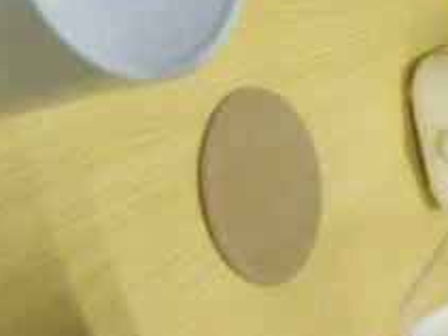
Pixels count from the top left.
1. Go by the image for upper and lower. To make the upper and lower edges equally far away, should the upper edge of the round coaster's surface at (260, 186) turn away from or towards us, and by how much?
Turn it towards us by 7°
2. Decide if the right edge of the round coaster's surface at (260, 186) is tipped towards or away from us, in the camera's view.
Away
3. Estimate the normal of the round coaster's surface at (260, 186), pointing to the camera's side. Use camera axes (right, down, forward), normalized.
(0.85, -0.07, -0.52)
